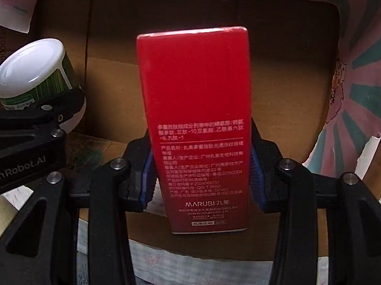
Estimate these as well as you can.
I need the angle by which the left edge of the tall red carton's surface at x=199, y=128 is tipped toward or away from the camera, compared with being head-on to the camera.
0 deg

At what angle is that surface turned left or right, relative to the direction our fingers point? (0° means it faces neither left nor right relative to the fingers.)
0 deg

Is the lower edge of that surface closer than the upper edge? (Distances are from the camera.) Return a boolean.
false

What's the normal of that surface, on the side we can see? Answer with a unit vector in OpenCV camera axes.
x=-0.04, y=0.46, z=-0.89

